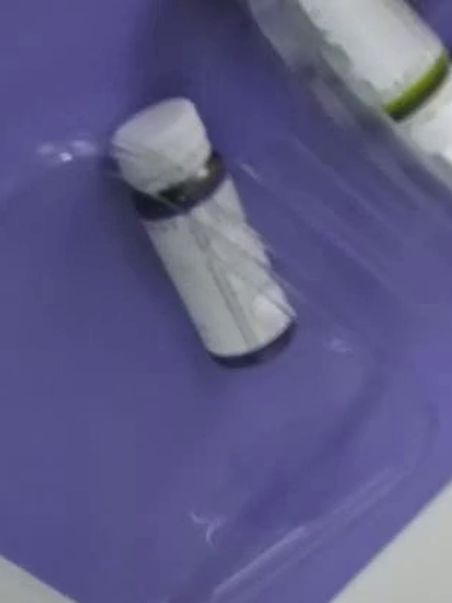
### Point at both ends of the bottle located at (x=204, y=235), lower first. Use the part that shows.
(x=264, y=359) and (x=142, y=110)

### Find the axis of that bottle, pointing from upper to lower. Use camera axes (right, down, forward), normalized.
x=0.37, y=0.76, z=0.53

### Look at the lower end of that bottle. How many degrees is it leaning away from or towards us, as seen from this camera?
29 degrees away from us.

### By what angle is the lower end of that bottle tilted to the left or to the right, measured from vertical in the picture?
26 degrees to the right.

